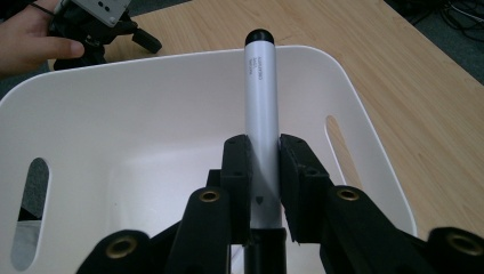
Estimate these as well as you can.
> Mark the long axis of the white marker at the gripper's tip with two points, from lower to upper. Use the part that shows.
(266,227) and (260,29)
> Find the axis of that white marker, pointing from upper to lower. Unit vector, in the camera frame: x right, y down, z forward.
x=0.01, y=0.97, z=-0.24
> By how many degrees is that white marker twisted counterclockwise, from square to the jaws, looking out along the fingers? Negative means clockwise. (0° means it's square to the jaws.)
1
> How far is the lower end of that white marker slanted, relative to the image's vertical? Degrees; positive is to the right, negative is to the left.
2
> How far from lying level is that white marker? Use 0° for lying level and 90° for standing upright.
14 degrees.
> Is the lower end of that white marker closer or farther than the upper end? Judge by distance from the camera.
Closer.
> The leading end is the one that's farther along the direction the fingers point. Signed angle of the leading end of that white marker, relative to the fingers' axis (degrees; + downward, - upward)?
-58
